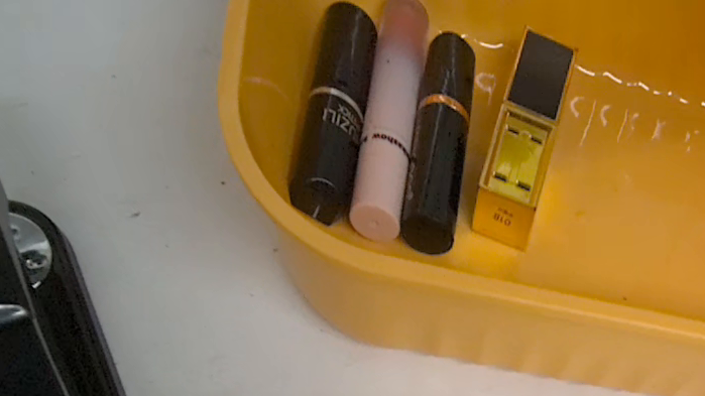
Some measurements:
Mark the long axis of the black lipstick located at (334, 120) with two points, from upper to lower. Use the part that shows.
(356, 7) and (314, 221)
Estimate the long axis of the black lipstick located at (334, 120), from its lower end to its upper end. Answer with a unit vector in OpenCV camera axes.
x=0.24, y=-0.83, z=0.51
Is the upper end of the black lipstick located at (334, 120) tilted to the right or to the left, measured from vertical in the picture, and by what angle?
11° right
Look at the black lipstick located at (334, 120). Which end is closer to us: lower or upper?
lower
